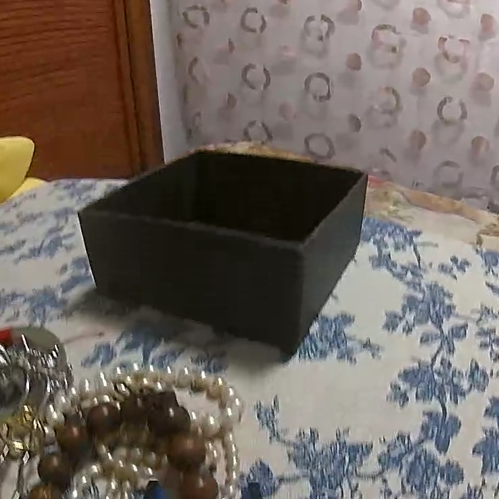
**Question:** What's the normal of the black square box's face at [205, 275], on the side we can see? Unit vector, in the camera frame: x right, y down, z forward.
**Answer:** x=-0.44, y=0.43, z=-0.79

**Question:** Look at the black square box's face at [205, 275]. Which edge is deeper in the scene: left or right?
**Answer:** The left edge.

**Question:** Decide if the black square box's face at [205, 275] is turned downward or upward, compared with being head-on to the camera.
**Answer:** Downward.

